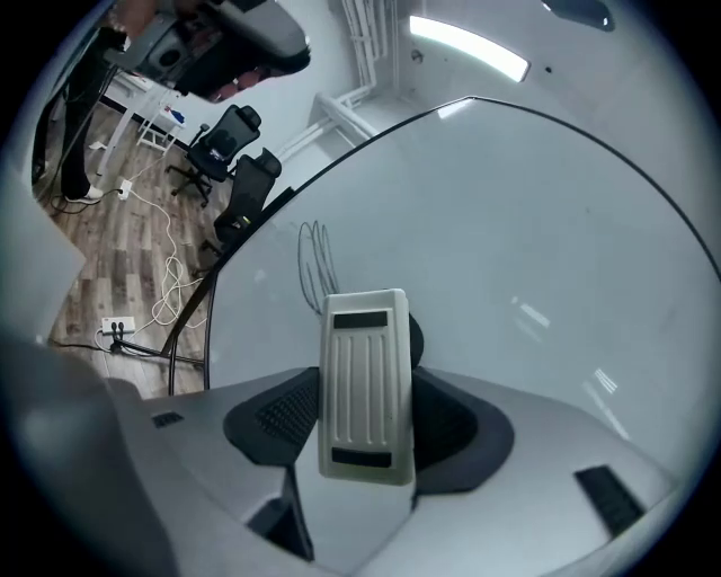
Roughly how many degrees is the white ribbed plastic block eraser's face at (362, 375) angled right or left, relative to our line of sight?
15° left
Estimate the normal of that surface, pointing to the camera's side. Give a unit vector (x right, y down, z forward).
x=-0.26, y=-0.45, z=-0.85
